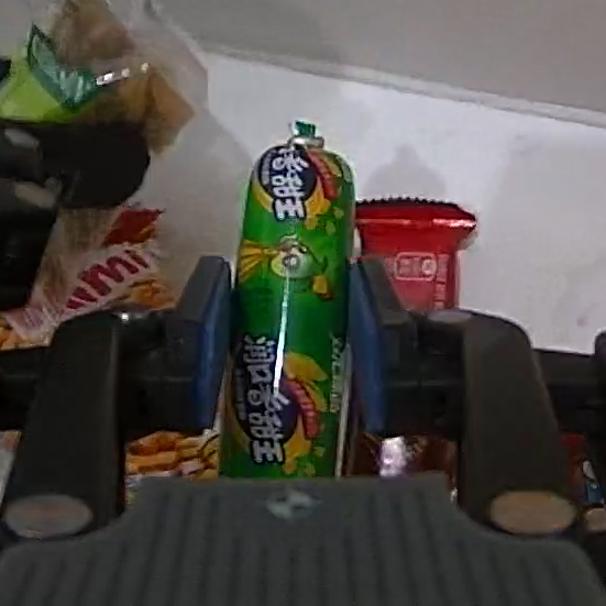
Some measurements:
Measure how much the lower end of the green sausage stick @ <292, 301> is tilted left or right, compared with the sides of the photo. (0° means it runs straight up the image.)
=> 3° left
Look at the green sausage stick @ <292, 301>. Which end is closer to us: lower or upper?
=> the lower end
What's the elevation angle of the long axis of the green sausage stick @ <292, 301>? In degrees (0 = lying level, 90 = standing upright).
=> 1°
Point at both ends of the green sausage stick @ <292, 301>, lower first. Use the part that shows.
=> <282, 480> and <302, 121>
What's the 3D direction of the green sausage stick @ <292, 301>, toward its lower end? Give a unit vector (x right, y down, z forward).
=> (-0.05, 0.97, -0.23)
